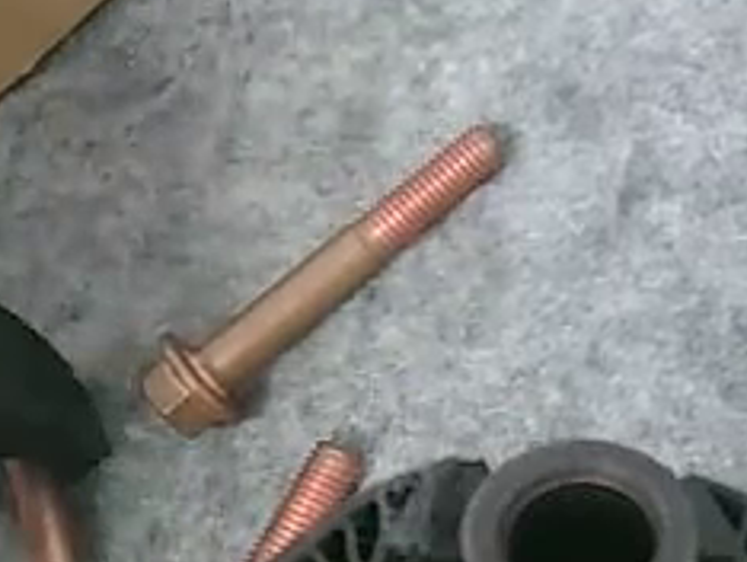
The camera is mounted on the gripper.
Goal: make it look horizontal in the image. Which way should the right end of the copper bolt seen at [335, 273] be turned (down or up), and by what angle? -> turn it 40 degrees down
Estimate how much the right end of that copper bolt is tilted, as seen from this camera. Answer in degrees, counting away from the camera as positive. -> -2
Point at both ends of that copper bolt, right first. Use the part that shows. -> [499, 137] and [161, 416]
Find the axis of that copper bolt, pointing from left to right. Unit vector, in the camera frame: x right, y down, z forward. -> [0.76, -0.65, -0.03]
